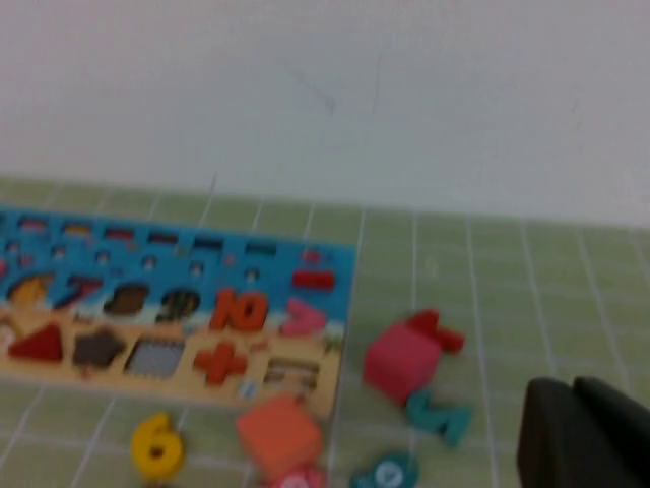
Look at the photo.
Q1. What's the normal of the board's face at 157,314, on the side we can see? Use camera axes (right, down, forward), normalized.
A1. x=0.05, y=-0.79, z=-0.61

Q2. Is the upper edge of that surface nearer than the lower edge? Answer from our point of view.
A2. no

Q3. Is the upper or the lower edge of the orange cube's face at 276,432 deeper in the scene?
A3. upper

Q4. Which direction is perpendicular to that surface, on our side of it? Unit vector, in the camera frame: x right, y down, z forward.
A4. x=0.04, y=-0.75, z=-0.66

